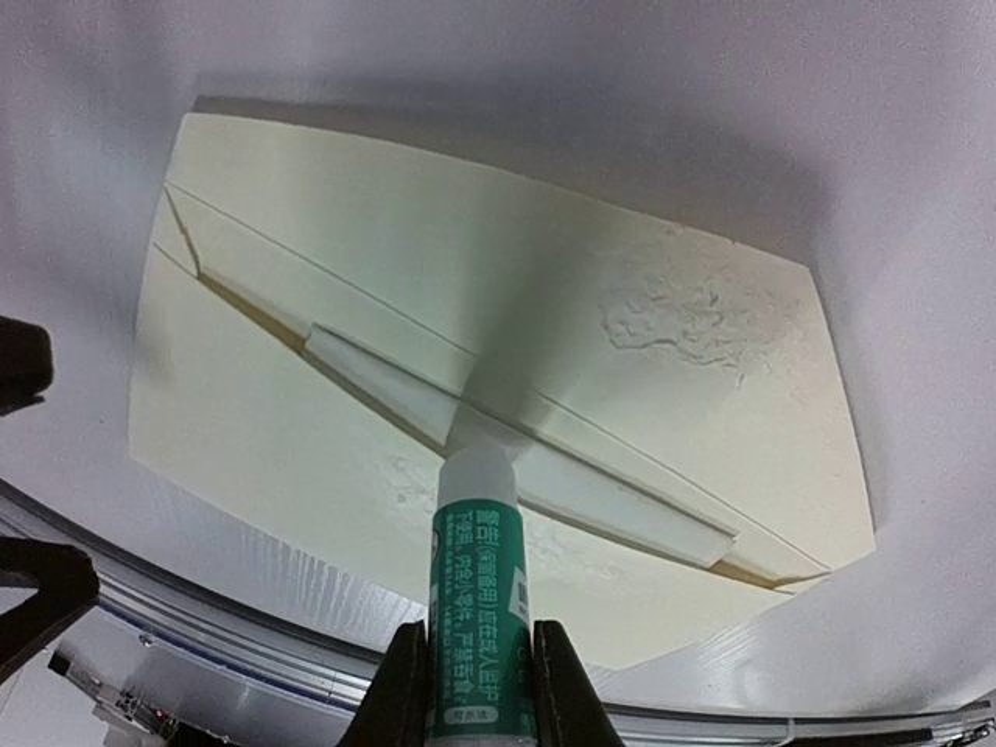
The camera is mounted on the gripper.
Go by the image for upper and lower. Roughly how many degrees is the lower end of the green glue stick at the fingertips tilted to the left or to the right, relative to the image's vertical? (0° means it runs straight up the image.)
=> 2° right.
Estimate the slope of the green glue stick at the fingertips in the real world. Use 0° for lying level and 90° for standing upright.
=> 80°.
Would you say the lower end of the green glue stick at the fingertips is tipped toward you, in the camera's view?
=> Yes.
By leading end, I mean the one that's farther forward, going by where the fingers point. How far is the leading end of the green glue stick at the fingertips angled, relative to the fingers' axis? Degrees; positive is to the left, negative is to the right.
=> 1
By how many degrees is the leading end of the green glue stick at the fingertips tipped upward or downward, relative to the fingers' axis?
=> 16° up.
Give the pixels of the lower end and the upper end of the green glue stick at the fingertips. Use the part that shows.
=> (x=483, y=746) and (x=475, y=447)
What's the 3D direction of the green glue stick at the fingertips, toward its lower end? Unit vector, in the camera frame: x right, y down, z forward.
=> [0.05, 0.67, -0.74]
